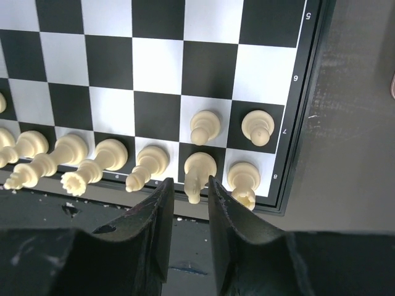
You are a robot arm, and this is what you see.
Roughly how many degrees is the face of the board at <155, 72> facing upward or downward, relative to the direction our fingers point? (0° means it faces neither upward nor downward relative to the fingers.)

Upward by 29°

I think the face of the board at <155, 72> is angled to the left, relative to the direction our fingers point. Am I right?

Yes

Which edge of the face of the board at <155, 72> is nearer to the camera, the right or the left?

The right edge

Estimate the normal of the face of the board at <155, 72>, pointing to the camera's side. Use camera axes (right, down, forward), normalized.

x=-0.18, y=0.35, z=-0.92

